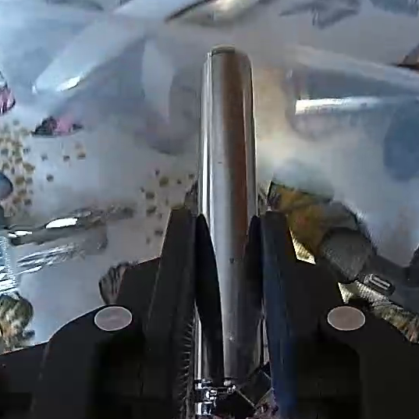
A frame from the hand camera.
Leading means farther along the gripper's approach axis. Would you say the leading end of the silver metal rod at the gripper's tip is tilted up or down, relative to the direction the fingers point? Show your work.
Ends: upper <221, 47>; lower <242, 391>
Axis, lower to upper (right, down, forward): [-0.03, -0.93, 0.37]
Fingers: [0.03, -0.45, 0.89]
Result: Up
